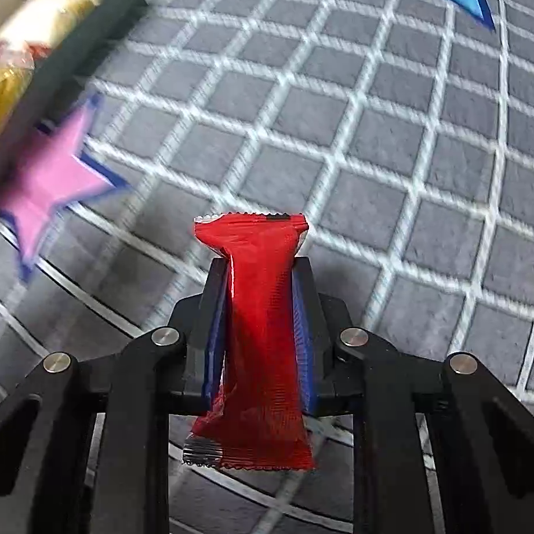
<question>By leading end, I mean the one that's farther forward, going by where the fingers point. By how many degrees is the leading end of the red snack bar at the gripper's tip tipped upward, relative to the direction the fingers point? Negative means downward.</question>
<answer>45</answer>
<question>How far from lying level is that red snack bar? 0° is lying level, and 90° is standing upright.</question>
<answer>4°.</answer>
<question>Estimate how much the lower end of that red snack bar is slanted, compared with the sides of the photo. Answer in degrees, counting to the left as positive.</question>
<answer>0</answer>
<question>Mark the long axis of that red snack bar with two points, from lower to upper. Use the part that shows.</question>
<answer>(257,469) and (259,213)</answer>
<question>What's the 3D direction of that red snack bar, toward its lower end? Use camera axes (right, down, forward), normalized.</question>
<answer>(0.00, 0.96, -0.27)</answer>
